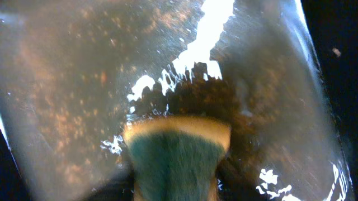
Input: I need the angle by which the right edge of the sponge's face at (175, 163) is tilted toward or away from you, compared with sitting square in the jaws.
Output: toward me by 2 degrees
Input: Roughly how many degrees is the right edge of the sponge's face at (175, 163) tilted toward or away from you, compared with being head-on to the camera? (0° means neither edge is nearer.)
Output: toward me by 3 degrees
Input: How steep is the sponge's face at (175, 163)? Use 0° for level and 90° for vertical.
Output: 7 degrees
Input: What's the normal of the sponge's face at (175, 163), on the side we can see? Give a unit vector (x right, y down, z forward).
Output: [-0.03, 0.02, -1.00]
